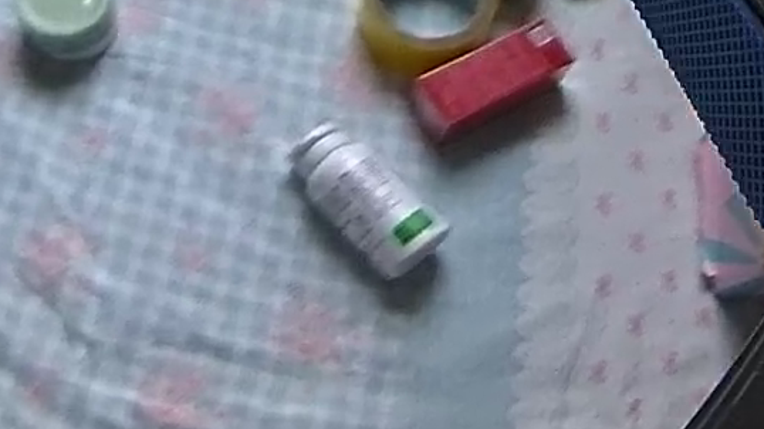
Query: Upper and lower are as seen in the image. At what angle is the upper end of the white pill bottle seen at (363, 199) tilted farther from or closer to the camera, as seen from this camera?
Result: farther by 15 degrees
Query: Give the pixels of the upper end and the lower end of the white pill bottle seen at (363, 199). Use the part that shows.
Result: (303, 137) and (423, 260)
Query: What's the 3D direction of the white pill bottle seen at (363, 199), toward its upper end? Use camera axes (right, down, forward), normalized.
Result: (-0.65, -0.72, 0.23)
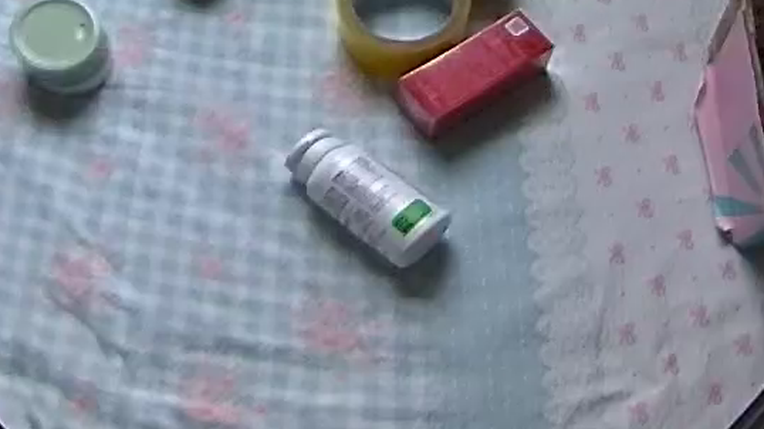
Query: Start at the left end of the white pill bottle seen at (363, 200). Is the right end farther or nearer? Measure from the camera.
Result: nearer
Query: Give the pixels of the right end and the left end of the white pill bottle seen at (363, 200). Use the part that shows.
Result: (432, 254) and (296, 143)
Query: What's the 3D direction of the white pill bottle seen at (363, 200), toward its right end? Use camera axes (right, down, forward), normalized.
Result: (0.70, 0.64, -0.31)
